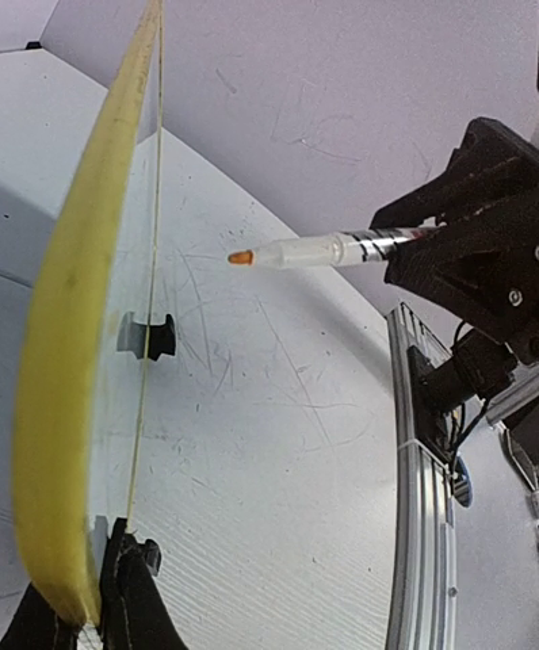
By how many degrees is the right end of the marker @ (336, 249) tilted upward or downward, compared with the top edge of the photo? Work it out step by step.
Ends: right (443, 234); left (228, 265)
Result: 8 degrees upward.
